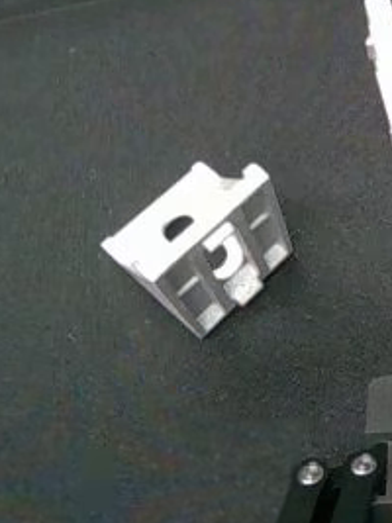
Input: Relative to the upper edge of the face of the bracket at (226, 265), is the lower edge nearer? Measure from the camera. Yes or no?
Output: No.
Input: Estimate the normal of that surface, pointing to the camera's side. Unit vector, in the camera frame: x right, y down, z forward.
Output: (0.59, 0.63, -0.50)
